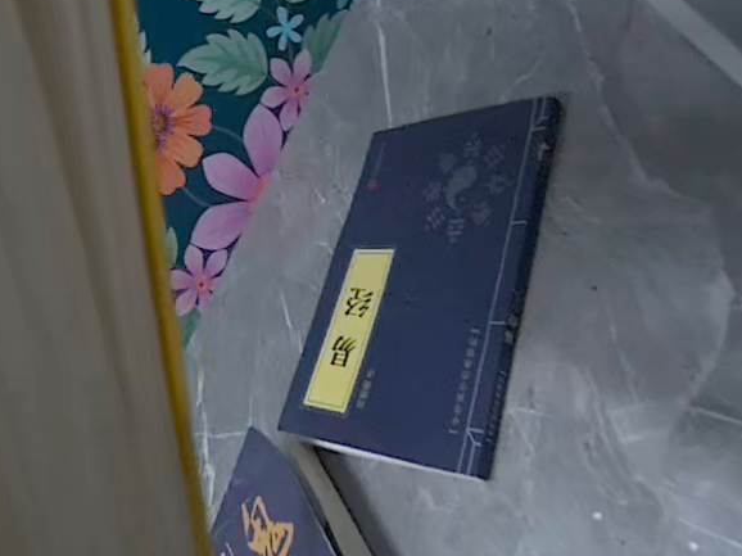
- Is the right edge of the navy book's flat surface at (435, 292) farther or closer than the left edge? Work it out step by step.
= Normal (right, down, forward): x=-0.65, y=-0.39, z=-0.65
Result: closer
